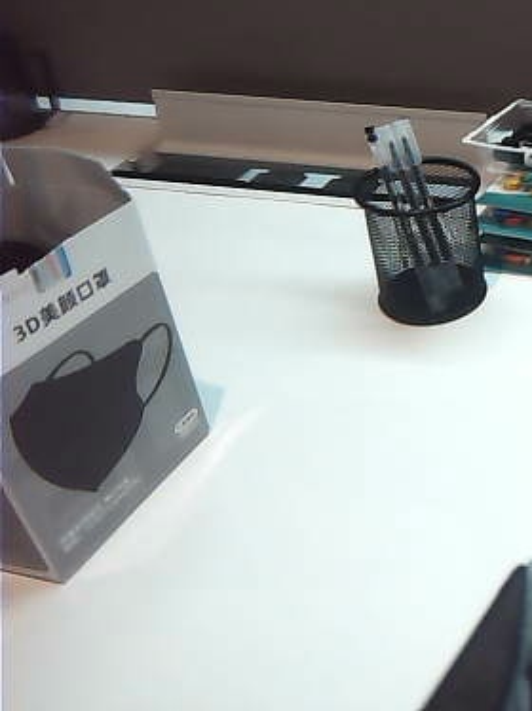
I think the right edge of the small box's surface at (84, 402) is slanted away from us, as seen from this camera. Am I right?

yep

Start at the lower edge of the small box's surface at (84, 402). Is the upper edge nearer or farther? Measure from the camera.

nearer

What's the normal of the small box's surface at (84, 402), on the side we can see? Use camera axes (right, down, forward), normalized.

[0.81, 0.19, -0.55]

